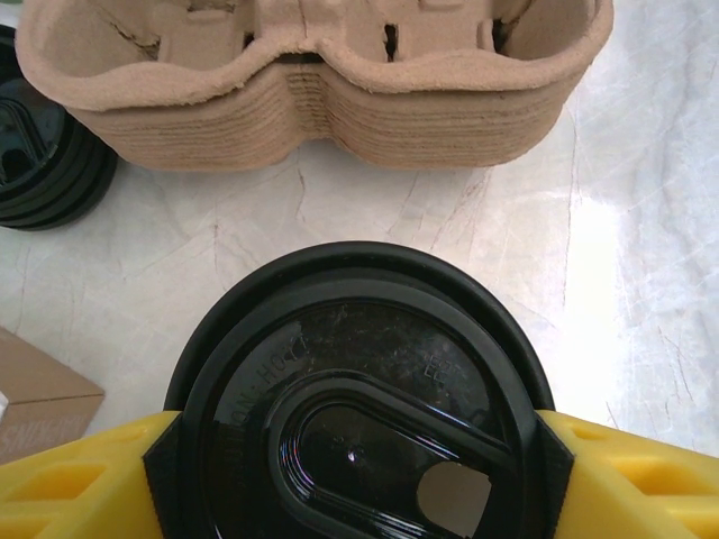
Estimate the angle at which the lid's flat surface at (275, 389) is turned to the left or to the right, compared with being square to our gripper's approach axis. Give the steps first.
Normal (right, down, forward): (-0.01, -0.15, -0.99)
Fingers: (-0.02, -0.44, 0.90)
Result: left by 1°
